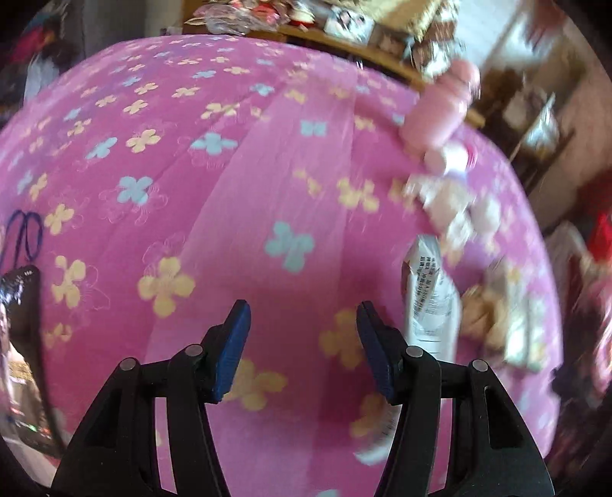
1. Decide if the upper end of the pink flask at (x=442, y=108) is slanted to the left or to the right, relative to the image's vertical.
Right
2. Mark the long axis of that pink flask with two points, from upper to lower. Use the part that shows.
(x=475, y=65) and (x=407, y=152)
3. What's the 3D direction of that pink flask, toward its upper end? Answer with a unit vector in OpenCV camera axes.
(0.34, -0.48, -0.81)
